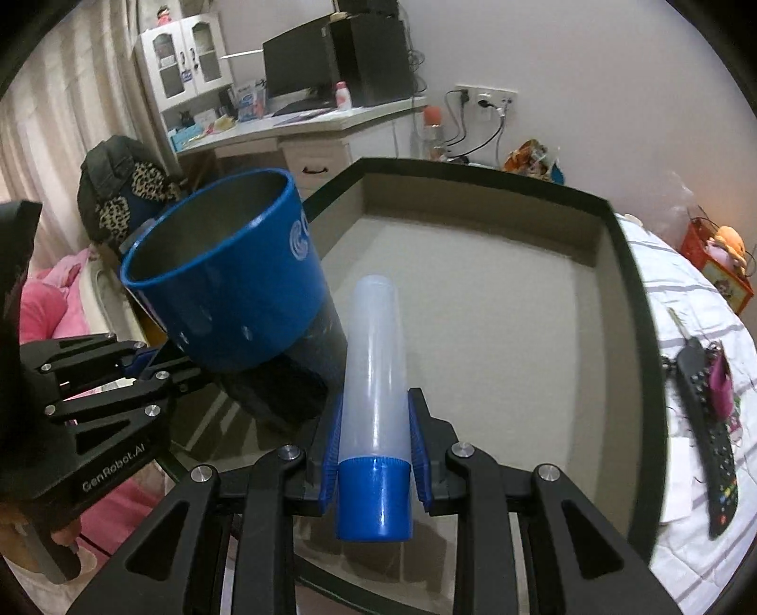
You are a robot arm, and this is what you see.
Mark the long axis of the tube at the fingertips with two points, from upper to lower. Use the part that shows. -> (374, 275) and (375, 542)
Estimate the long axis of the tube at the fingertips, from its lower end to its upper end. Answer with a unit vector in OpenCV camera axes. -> x=-0.01, y=-0.64, z=0.77
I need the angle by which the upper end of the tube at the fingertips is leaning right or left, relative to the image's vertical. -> 0°
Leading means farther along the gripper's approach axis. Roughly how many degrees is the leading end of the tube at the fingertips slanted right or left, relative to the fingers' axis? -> 0°
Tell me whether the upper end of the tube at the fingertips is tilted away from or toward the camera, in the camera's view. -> away
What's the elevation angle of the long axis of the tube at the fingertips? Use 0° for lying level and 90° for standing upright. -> 7°
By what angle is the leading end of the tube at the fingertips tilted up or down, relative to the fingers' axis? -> 28° up
